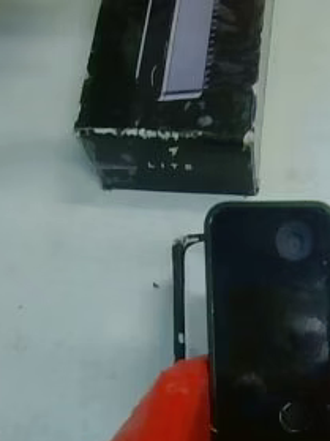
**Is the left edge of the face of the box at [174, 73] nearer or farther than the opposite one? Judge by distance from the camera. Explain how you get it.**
Normal (right, down, forward): [-0.21, -0.56, -0.80]
Result: Farther

